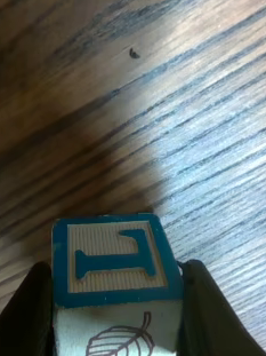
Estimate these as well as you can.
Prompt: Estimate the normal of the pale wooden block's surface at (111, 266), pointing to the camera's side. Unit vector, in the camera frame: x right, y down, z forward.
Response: (0.02, -0.82, -0.57)

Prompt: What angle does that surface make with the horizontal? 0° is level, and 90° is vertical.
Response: 89 degrees

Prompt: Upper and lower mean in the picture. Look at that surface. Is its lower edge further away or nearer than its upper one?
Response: Nearer

